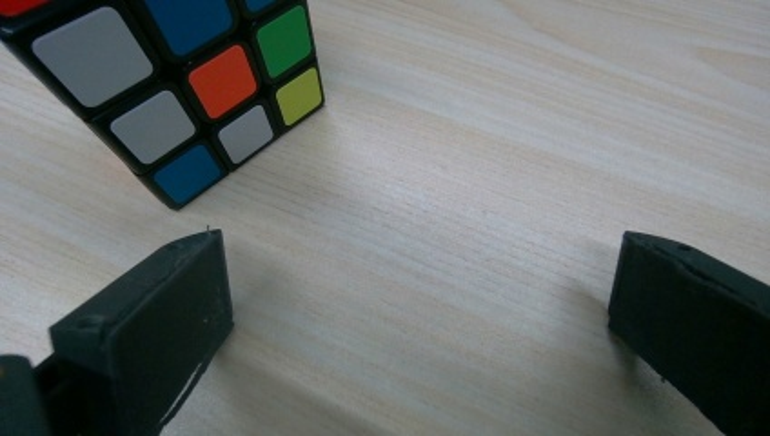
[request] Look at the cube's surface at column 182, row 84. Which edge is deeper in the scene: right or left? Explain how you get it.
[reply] Normal (right, down, forward): (0.73, 0.60, -0.33)
Result: The right edge.
